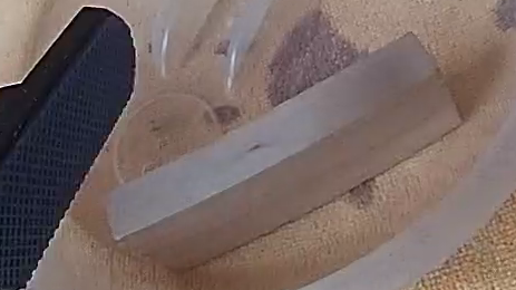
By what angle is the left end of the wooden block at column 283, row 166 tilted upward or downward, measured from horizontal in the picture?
Down by 28°

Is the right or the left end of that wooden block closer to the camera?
Right

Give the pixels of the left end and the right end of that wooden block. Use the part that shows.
column 118, row 245 and column 443, row 76

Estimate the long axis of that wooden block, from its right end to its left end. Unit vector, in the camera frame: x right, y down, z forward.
(-0.86, 0.48, 0.17)

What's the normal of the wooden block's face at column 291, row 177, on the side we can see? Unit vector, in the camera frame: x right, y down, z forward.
(0.29, 0.74, -0.60)

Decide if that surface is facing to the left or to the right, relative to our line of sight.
Right

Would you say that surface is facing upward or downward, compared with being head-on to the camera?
Down

